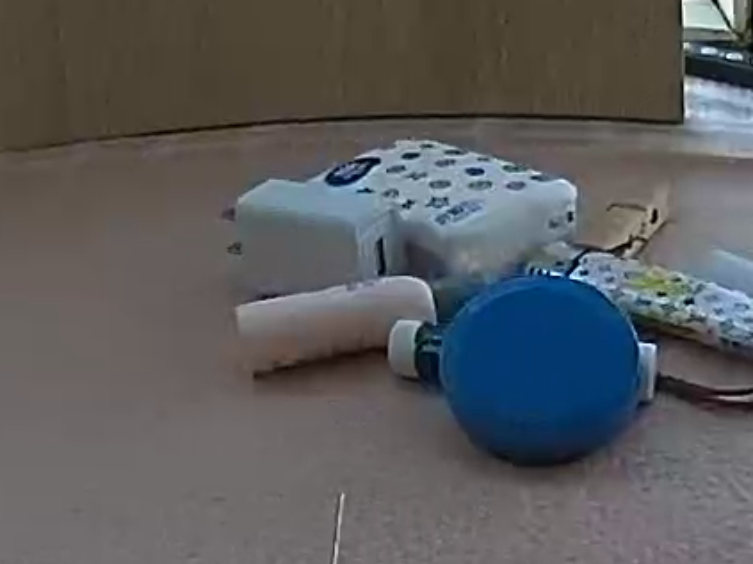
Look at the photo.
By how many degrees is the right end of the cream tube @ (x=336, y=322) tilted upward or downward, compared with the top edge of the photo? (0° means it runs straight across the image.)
15° up.
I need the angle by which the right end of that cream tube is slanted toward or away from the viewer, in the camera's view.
2° away.
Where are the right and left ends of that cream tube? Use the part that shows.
(x=434, y=298) and (x=239, y=348)
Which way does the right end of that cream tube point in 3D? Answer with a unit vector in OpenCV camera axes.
[0.96, -0.25, 0.08]
